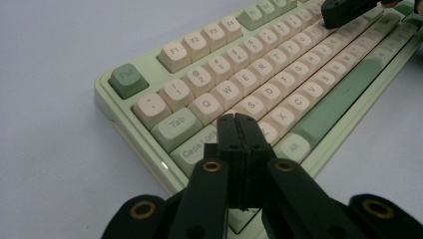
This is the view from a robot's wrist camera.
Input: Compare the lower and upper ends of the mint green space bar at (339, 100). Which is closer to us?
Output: Lower
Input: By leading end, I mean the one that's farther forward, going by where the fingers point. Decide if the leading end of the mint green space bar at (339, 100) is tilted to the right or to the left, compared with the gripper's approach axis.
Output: Right
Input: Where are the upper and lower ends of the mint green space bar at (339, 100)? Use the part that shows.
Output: (418, 18) and (282, 160)
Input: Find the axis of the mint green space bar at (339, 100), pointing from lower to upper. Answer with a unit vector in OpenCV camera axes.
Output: [0.73, -0.53, 0.44]
